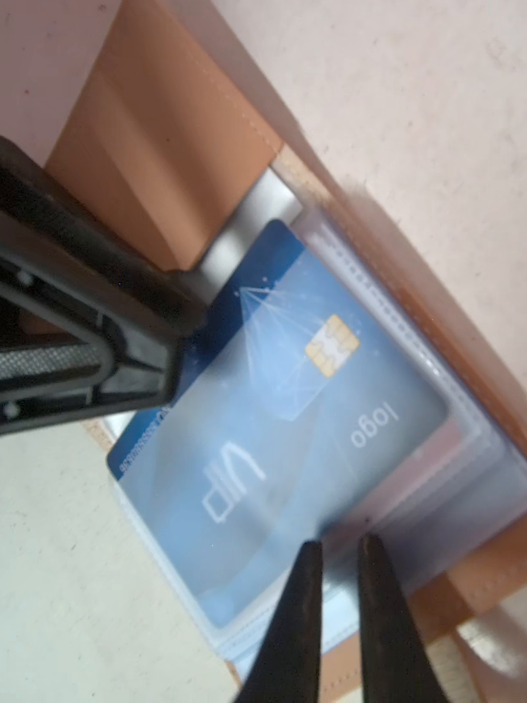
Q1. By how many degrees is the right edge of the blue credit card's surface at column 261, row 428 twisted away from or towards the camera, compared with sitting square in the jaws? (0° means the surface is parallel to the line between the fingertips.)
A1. towards by 22°

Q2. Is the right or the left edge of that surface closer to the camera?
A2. right

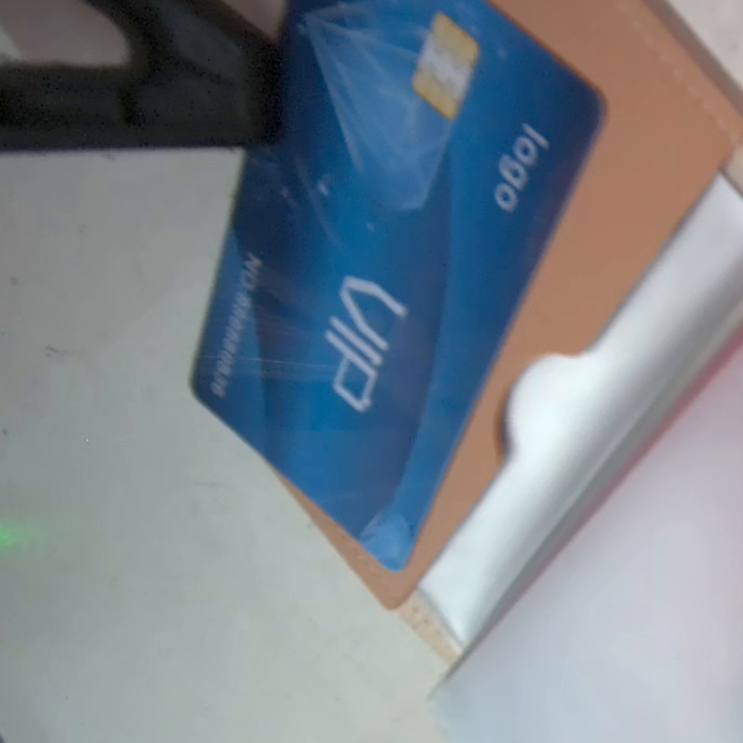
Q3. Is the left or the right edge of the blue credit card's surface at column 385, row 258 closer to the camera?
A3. right

